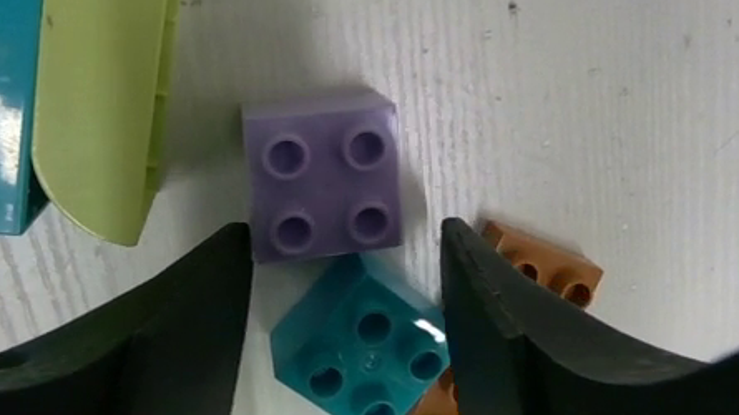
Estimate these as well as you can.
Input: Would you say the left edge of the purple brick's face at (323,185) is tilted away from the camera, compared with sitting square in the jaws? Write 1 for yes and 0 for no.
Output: 0
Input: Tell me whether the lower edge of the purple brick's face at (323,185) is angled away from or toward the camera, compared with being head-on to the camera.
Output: away from the camera
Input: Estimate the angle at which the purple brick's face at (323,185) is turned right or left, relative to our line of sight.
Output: 4 deg right
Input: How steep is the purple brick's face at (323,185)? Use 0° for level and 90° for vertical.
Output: 5 deg
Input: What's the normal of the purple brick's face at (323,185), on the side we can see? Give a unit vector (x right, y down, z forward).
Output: [0.14, 0.27, -0.95]
